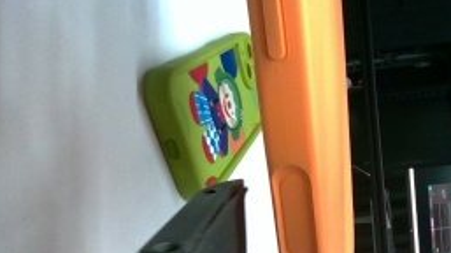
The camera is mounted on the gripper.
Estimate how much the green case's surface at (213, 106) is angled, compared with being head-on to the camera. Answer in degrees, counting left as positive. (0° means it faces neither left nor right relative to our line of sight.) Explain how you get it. Normal (right, down, forward): (0.91, -0.12, -0.39)
Result: -66
